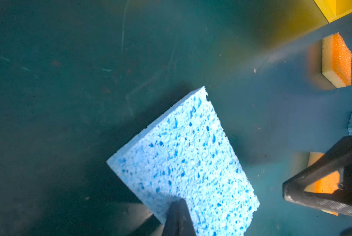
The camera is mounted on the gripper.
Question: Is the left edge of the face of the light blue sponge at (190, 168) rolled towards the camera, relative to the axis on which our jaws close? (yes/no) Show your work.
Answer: Normal (right, down, forward): x=0.42, y=-0.05, z=-0.91
Line between the fingertips: x=1.00, y=0.00, z=0.00
Result: Yes

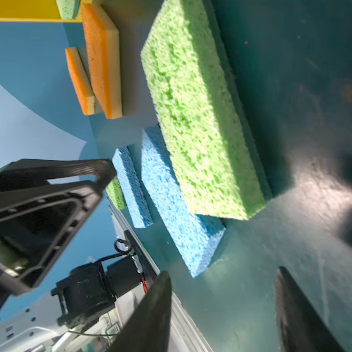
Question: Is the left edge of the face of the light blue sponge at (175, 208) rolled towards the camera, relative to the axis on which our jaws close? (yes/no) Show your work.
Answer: Normal (right, down, forward): x=-0.87, y=0.30, z=-0.38
Line between the fingertips: x=0.99, y=0.00, z=-0.17
Result: No

